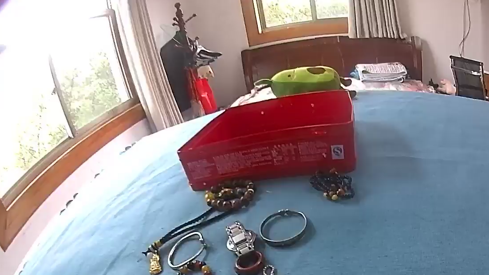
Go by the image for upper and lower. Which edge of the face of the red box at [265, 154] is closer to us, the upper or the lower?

Upper.

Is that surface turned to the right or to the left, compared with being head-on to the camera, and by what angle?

14° left.

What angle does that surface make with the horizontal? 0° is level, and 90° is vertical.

87°.

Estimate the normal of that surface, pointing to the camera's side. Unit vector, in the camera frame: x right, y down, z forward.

x=-0.29, y=0.33, z=-0.90

